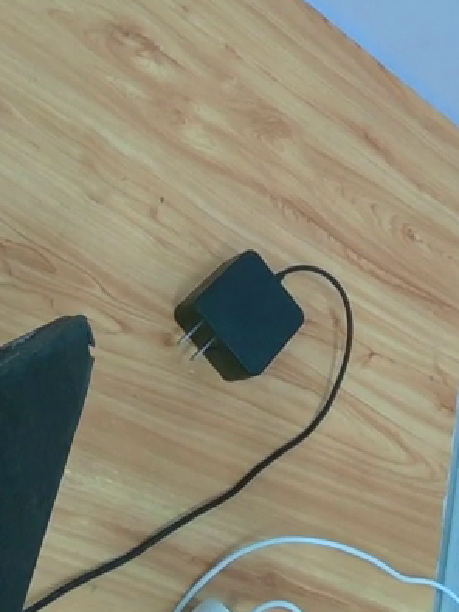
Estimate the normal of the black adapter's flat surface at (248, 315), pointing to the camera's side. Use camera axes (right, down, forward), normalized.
[0.50, -0.21, -0.84]
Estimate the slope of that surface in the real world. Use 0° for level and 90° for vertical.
1°
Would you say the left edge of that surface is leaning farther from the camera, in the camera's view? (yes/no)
no
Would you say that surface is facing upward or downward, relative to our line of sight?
up
